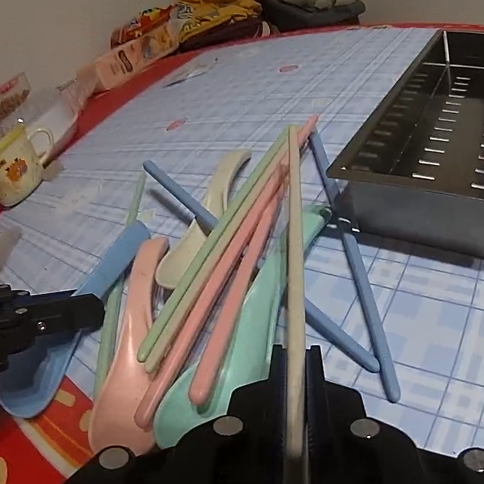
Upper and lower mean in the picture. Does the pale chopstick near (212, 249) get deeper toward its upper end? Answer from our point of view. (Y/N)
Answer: Y
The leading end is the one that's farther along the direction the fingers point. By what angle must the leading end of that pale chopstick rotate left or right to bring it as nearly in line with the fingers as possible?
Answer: turn it left by 18 degrees
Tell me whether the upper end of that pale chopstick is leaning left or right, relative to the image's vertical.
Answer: right
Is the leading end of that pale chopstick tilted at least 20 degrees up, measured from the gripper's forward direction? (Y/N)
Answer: Y
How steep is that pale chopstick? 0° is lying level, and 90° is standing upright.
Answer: 5 degrees
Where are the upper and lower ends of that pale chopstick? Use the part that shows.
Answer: (288, 133) and (142, 368)
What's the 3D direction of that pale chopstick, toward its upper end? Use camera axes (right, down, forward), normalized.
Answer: x=0.37, y=-0.65, z=0.66
